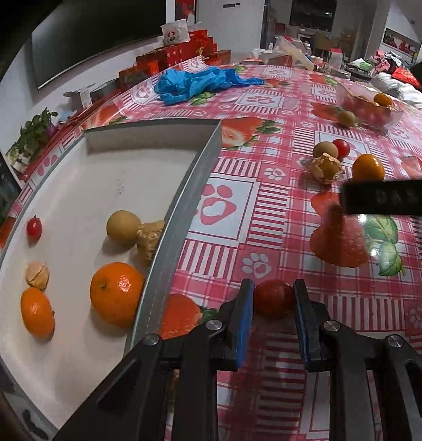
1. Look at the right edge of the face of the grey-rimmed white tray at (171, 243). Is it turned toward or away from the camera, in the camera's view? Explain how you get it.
Normal (right, down, forward): x=0.97, y=0.14, z=-0.21
Result: away from the camera
